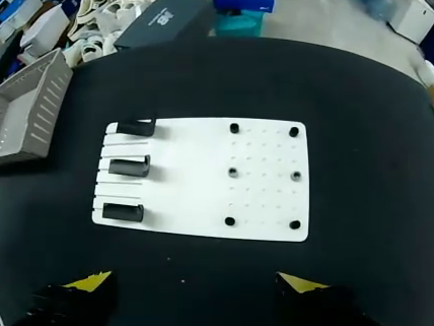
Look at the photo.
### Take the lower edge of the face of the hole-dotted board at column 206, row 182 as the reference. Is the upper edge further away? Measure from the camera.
Yes.

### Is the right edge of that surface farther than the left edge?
No.

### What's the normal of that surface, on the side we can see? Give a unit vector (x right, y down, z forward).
x=-0.09, y=-0.29, z=-0.95

